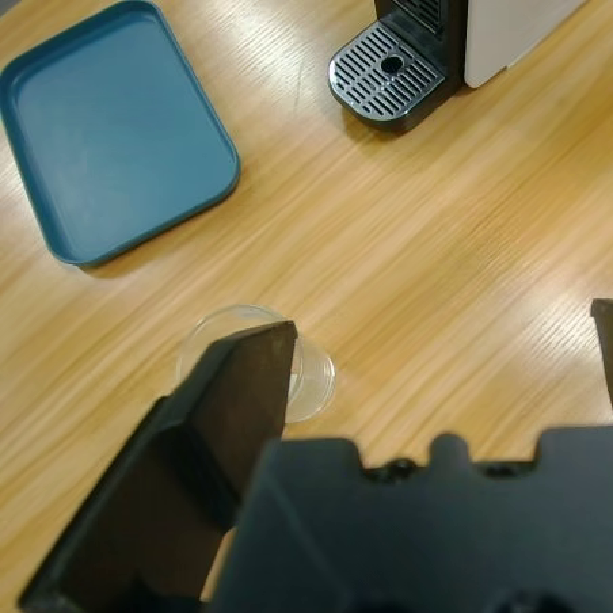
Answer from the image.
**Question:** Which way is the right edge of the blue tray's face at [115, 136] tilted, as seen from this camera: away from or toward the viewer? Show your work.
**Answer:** Normal (right, down, forward): x=-0.31, y=-0.27, z=-0.91
Result: toward

